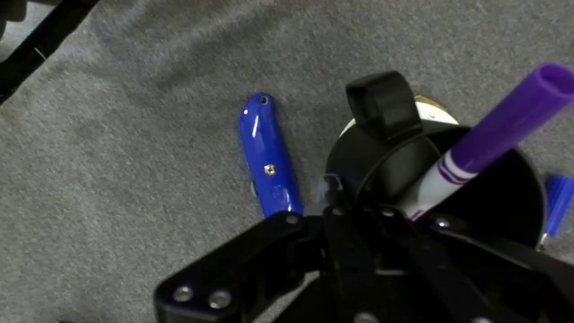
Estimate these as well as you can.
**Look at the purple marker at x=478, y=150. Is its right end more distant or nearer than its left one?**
nearer

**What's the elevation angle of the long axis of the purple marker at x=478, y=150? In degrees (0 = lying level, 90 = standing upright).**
51°

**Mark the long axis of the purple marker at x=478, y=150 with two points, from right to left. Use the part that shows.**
x=571, y=71 and x=404, y=212

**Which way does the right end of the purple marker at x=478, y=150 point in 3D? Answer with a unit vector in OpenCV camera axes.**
x=0.09, y=-0.48, z=-0.87

